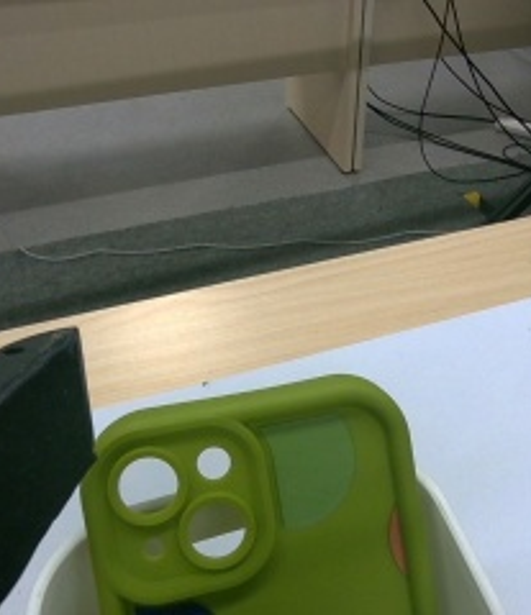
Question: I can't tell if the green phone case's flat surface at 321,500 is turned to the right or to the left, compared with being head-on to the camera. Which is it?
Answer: To the right

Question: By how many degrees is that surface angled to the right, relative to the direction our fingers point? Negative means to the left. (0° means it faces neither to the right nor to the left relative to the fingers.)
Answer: 10

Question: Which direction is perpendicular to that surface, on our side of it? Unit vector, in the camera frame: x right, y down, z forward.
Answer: [0.09, 0.01, -1.00]

